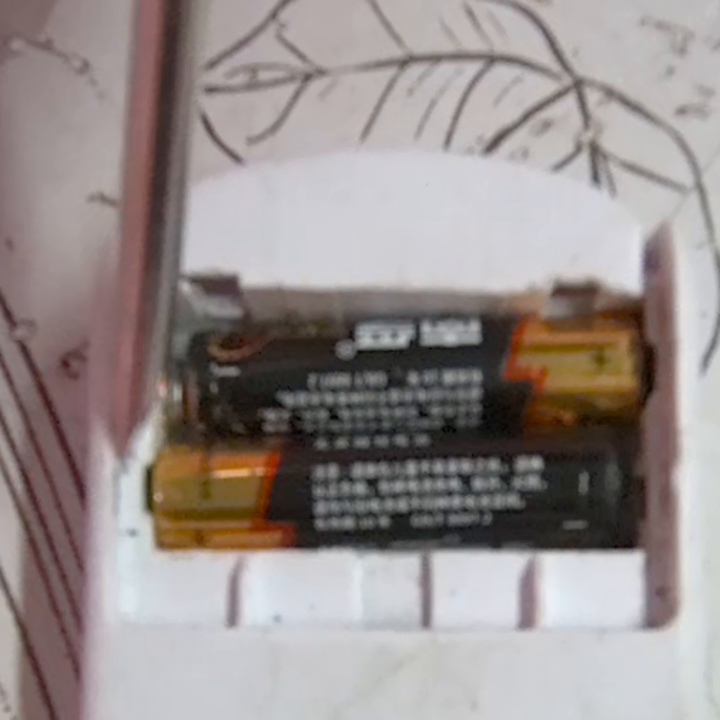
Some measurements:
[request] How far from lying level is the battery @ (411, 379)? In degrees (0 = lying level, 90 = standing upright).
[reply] 0°.
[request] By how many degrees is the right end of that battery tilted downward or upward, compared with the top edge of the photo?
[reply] 3° up.
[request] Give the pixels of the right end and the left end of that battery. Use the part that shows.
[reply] (648, 367) and (177, 390)
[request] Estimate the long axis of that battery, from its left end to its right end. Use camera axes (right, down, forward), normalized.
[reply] (1.00, -0.05, -0.04)
